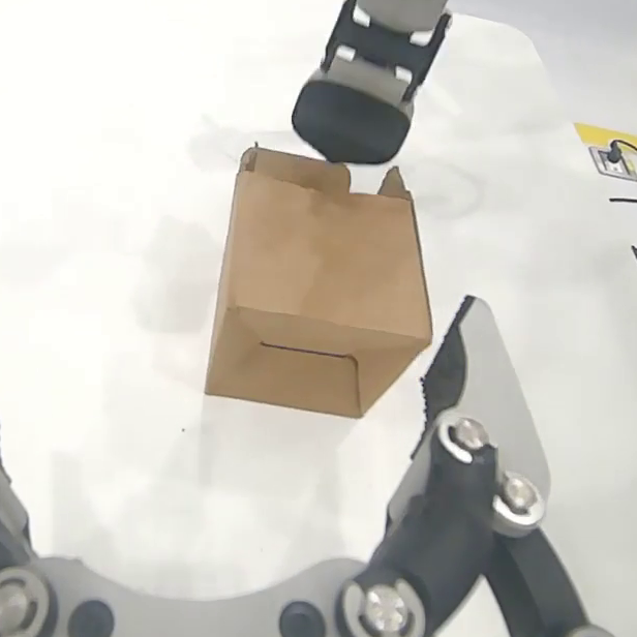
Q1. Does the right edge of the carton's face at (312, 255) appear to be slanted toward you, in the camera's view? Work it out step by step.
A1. Normal (right, down, forward): [0.30, -0.50, -0.81]
Result: No.

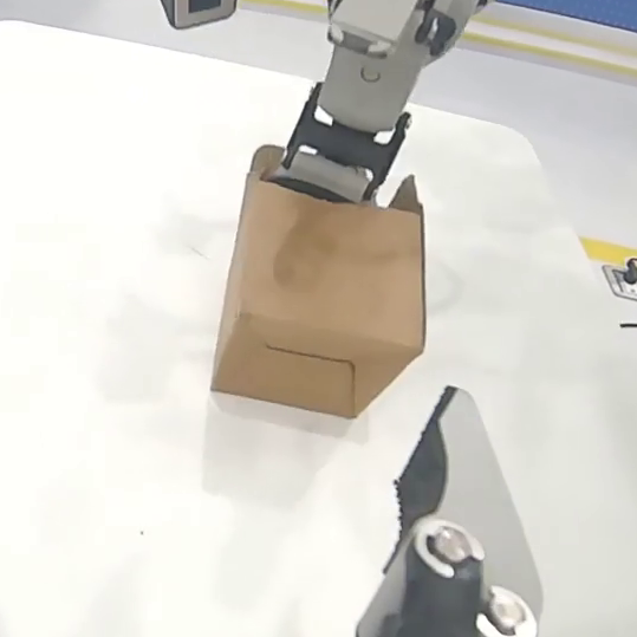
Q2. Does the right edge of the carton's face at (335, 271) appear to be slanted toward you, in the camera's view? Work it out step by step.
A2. Normal (right, down, forward): [0.31, -0.49, -0.81]
Result: No.

